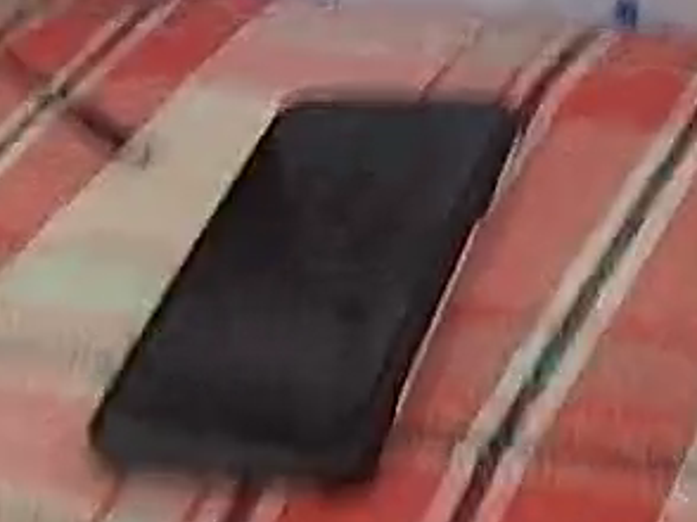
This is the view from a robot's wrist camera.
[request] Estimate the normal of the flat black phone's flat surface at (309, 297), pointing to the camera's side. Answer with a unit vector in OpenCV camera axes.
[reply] [-0.22, -0.78, -0.58]
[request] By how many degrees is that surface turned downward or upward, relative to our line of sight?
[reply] 52° up
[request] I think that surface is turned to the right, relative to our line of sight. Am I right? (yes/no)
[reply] no
